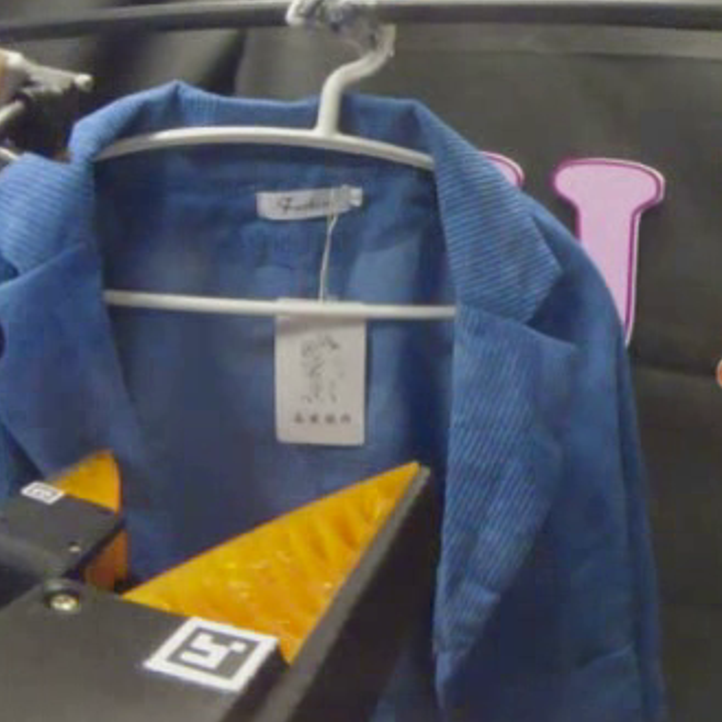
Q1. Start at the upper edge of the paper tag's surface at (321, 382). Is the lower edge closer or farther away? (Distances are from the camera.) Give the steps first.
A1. Normal (right, down, forward): (0.18, 0.26, -0.95)
Result: farther away

